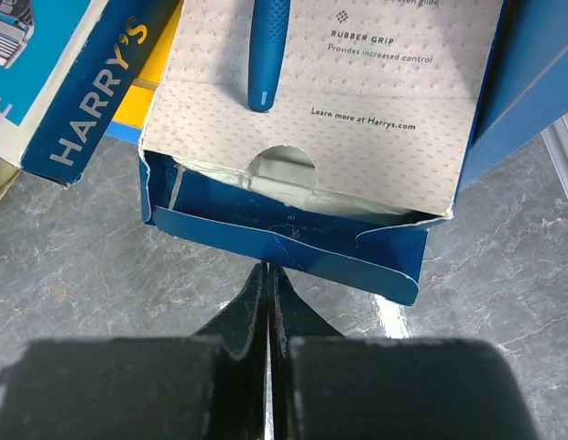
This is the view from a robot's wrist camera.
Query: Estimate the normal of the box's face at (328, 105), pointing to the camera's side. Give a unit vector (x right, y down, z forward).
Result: [-0.22, -0.10, -0.97]
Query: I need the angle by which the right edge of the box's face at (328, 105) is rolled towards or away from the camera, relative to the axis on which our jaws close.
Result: towards by 14 degrees
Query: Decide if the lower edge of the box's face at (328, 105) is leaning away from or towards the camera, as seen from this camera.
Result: towards
